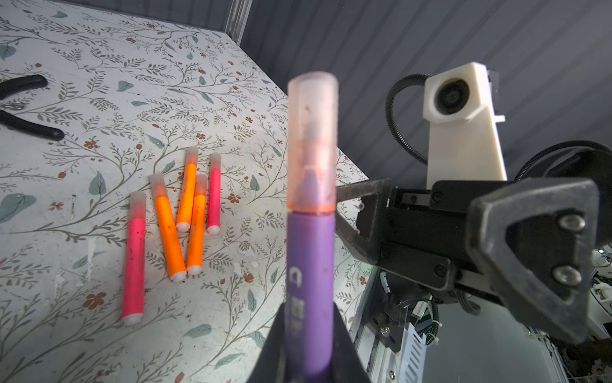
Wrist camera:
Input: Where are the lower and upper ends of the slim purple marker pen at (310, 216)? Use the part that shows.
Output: (307, 381) and (313, 71)
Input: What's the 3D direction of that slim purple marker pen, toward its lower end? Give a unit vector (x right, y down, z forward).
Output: (-0.02, 1.00, 0.06)
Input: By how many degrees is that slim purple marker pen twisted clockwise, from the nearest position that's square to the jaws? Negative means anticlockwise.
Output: 1
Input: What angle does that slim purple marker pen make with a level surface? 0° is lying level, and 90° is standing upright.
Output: 40°
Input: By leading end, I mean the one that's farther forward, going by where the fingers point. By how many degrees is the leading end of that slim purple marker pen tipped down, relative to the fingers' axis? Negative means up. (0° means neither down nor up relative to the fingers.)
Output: -67
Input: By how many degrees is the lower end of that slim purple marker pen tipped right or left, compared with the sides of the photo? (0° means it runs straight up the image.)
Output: Left by 1°
